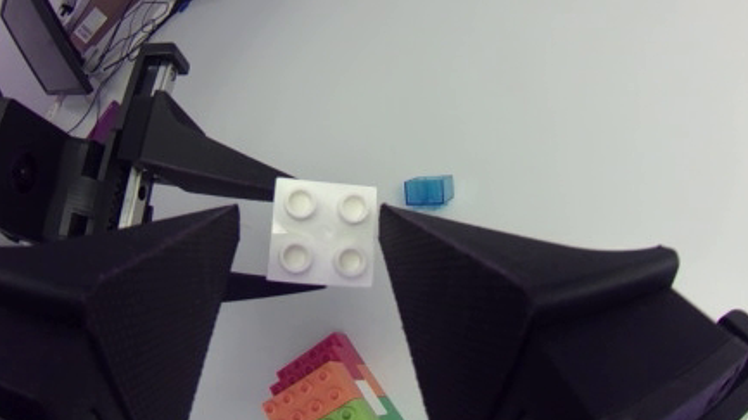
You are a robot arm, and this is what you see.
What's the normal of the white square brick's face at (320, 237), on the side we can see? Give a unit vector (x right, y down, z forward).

x=0.12, y=0.02, z=-0.99

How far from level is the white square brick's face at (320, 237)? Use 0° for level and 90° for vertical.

39°

